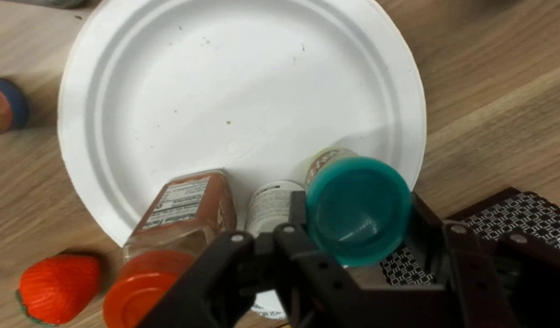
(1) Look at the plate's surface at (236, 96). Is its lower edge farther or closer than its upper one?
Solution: farther
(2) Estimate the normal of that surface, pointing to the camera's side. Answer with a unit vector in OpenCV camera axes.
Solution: [0.03, 0.38, -0.92]
